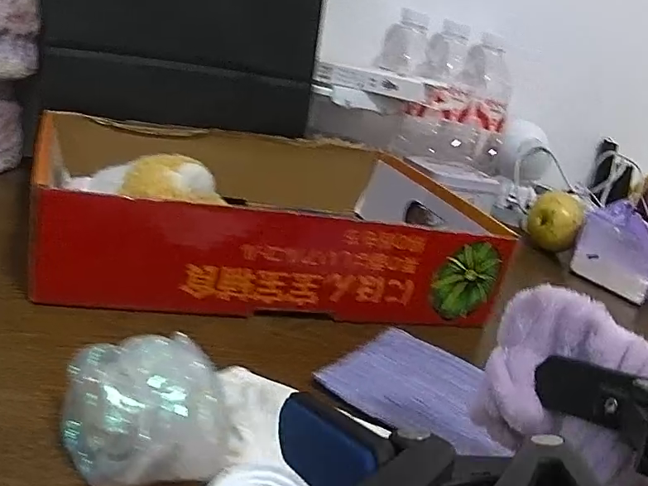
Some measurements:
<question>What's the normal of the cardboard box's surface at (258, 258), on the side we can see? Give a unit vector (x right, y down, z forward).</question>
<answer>x=0.36, y=0.44, z=-0.82</answer>
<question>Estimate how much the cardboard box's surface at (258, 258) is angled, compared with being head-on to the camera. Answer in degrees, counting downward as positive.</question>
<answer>28</answer>
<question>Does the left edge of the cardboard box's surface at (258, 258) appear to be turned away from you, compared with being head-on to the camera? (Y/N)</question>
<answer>N</answer>
